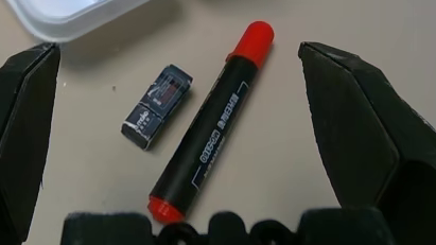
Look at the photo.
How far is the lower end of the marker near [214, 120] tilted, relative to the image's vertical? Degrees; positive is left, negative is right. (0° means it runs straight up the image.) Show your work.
Ends: lower [158, 221]; upper [266, 23]
Result: 29

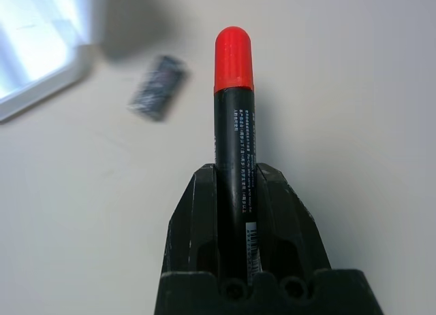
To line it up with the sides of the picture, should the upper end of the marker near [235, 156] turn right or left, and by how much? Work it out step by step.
Ends: upper [230, 26]; lower [240, 285]
Result: Turn it right by 2 degrees.

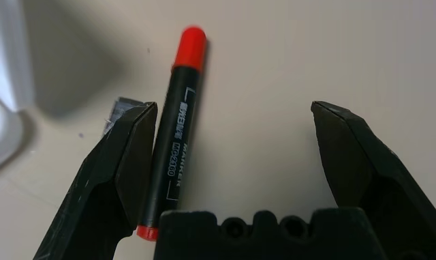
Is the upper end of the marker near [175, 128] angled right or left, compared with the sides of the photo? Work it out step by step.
Ends: upper [195, 27]; lower [153, 241]
Result: Right.

